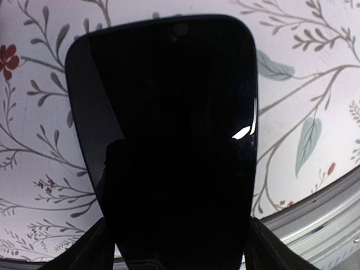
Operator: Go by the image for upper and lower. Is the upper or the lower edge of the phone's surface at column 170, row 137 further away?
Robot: lower
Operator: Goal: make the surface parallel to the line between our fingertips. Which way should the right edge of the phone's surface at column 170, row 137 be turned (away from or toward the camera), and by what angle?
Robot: turn it toward the camera by 1°
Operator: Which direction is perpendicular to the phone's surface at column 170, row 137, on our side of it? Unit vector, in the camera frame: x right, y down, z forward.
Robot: (0.02, 0.28, -0.96)
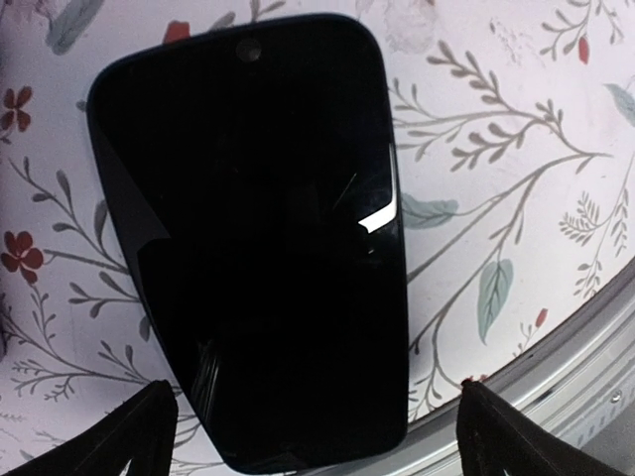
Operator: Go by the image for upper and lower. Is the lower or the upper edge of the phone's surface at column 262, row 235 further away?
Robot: lower
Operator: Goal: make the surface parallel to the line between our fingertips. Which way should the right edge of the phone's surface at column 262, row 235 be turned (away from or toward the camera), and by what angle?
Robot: turn it toward the camera by 6°
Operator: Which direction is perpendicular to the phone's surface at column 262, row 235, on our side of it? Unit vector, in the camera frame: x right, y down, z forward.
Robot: (0.11, 0.34, -0.94)
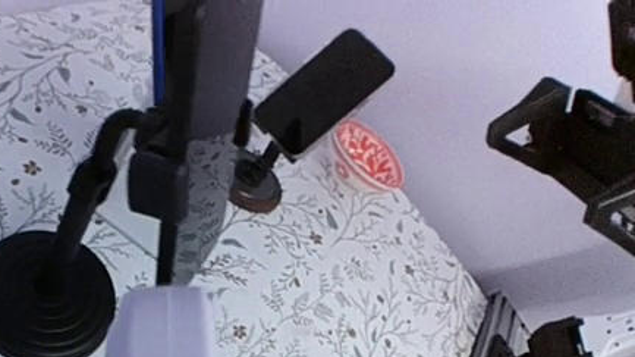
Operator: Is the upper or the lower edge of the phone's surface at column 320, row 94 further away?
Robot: upper
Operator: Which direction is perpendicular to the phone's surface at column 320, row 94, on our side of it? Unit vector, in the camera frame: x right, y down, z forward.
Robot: (-0.11, -0.18, -0.98)
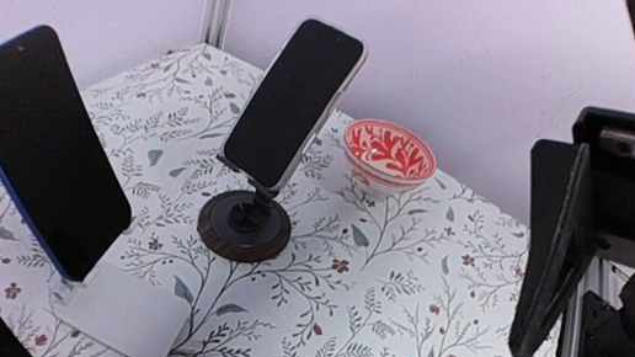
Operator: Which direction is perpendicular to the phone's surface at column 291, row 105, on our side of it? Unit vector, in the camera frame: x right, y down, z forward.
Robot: (-0.39, -0.11, -0.91)
